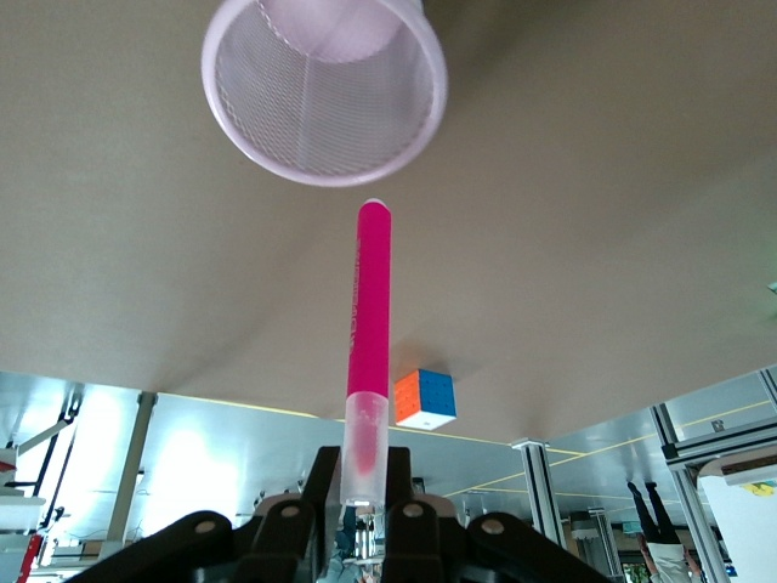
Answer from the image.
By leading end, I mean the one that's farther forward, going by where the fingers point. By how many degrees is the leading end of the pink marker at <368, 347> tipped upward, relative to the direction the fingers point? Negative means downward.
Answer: 57
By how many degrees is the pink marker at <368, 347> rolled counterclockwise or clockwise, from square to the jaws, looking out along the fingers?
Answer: 1° clockwise
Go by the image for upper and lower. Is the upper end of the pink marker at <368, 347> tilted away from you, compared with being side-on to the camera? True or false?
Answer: true
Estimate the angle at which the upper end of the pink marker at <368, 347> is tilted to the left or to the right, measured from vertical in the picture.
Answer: 2° to the right
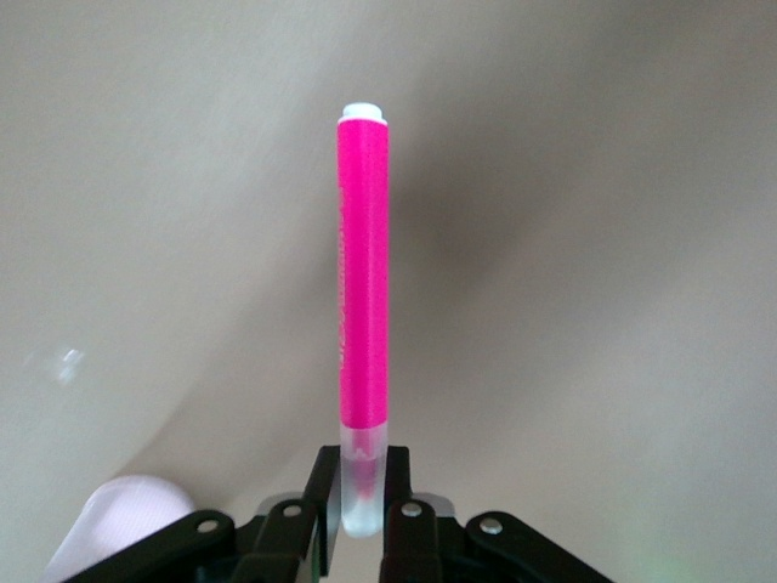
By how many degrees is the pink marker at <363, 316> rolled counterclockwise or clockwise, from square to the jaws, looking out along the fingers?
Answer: 2° clockwise
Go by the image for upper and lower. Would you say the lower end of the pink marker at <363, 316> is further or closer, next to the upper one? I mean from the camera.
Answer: further
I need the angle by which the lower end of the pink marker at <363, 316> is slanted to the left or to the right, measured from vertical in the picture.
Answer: 0°
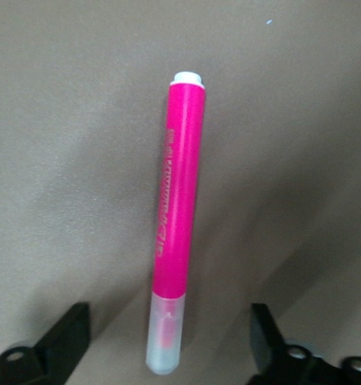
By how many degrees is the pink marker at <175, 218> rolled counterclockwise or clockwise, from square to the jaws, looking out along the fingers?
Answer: 7° clockwise
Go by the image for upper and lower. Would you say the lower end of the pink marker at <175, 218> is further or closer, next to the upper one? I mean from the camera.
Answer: further
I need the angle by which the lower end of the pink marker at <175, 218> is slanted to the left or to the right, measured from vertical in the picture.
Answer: 5° to the left
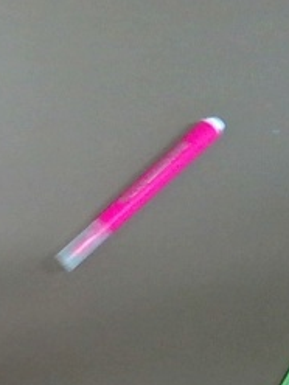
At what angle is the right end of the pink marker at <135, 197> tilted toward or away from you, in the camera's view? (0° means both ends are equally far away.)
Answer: 16° away from me
